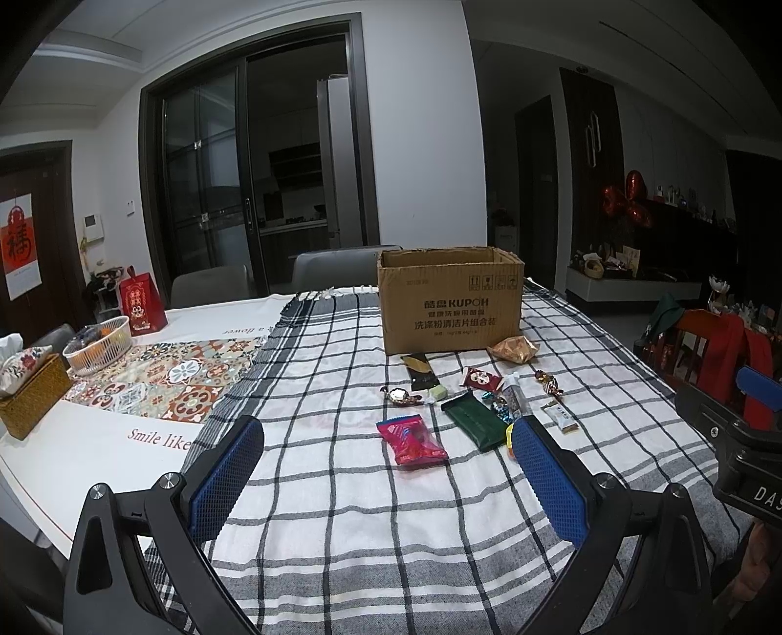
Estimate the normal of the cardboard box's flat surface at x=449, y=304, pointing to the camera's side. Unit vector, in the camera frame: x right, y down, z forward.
x=-0.01, y=0.41, z=-0.91
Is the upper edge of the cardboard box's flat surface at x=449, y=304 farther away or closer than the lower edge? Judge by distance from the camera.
Closer.
